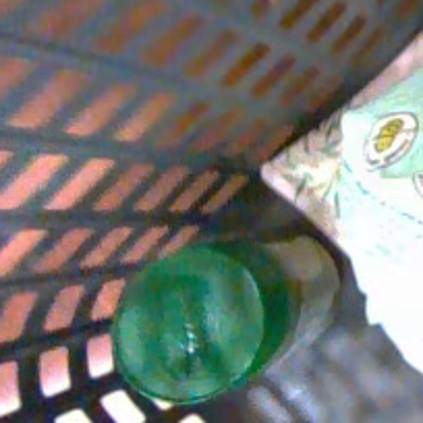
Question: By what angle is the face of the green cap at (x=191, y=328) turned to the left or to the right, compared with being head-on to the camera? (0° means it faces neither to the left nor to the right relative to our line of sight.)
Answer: Left by 28°.

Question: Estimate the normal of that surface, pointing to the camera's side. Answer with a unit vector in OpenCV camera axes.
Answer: [-0.45, 0.01, -0.89]

